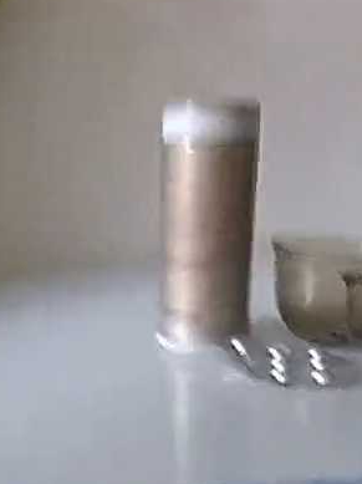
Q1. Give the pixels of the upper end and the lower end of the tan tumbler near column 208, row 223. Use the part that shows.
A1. column 217, row 99 and column 201, row 350

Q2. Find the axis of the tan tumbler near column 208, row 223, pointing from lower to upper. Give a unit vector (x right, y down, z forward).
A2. x=0.02, y=-0.99, z=-0.15

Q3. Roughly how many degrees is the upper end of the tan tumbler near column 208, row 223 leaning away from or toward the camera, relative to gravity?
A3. 1° away

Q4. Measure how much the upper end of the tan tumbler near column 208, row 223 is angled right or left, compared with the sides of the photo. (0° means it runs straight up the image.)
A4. 4° right

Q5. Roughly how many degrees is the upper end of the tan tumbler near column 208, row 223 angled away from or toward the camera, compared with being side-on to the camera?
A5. 8° toward

